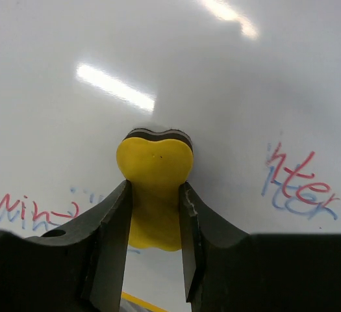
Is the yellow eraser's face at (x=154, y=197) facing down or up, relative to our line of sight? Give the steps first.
Normal (right, down, forward): [-0.05, 0.41, -0.91]
Result: Down
